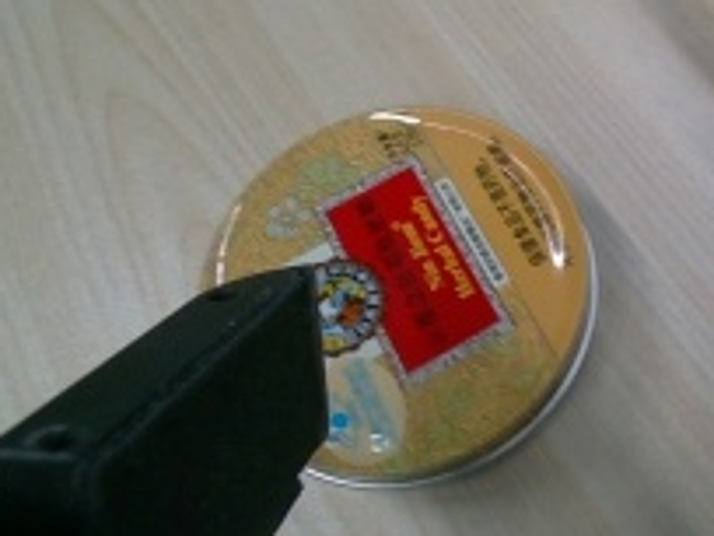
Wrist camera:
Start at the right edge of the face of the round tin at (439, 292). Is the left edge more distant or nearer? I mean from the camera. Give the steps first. Normal (right, down, forward): x=-0.32, y=-0.36, z=-0.88
Result: more distant
